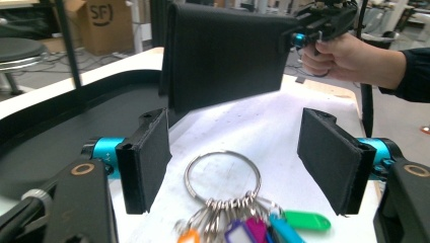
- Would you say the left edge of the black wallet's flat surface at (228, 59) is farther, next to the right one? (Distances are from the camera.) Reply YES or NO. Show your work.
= Normal (right, down, forward): x=0.61, y=0.36, z=-0.70
Result: NO
